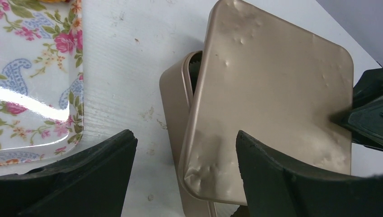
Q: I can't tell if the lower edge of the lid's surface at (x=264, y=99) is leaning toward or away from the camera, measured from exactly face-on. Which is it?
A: toward
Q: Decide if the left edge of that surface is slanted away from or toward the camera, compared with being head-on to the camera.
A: toward
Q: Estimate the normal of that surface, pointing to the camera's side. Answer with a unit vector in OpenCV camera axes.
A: [0.31, -0.13, -0.94]
